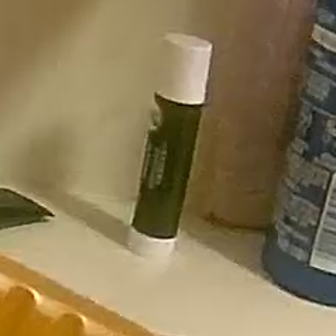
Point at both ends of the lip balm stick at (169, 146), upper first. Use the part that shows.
(189, 35) and (146, 257)

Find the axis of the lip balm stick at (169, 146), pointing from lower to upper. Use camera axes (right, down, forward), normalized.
x=0.21, y=-0.94, z=-0.27

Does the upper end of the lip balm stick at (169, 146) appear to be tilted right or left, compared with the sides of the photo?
right

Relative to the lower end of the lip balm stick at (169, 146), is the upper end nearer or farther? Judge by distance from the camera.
nearer

